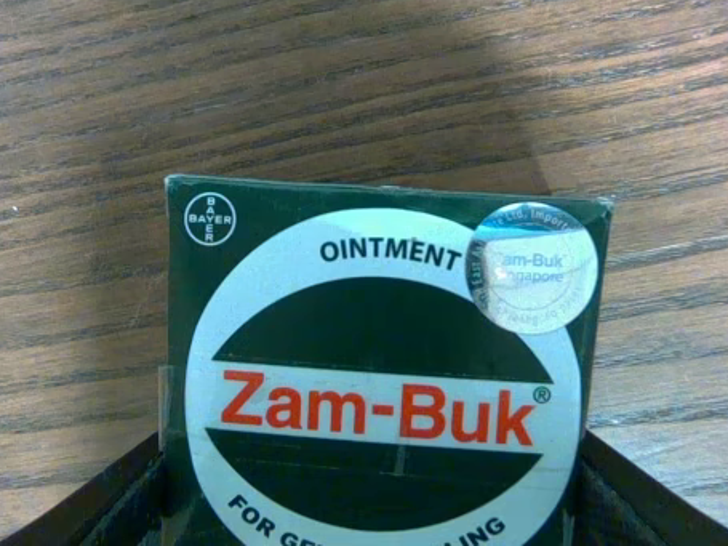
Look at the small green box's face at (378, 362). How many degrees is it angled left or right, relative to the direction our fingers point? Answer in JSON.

{"direction": "left", "degrees": 3}

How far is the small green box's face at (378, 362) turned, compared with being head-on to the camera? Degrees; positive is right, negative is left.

-1

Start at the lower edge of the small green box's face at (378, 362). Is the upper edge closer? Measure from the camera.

yes

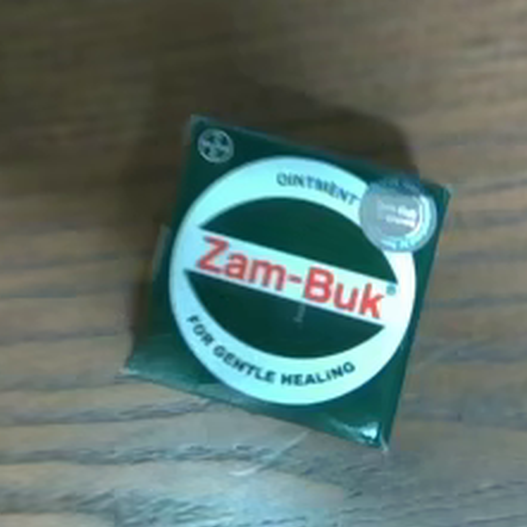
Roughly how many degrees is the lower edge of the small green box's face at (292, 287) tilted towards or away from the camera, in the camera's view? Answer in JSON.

{"direction": "away", "degrees": 4}

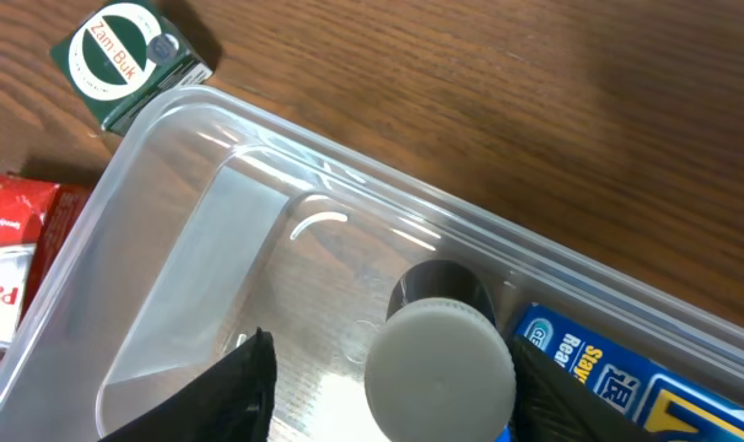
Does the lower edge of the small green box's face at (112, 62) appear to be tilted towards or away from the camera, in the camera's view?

towards

